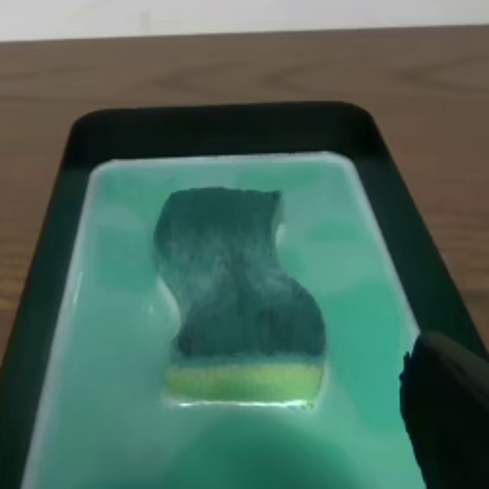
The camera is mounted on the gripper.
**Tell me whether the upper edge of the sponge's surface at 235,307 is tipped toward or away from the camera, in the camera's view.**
away from the camera

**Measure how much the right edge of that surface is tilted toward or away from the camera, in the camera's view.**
0 degrees

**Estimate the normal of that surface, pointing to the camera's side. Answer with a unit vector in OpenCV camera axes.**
x=0.01, y=-0.73, z=-0.68

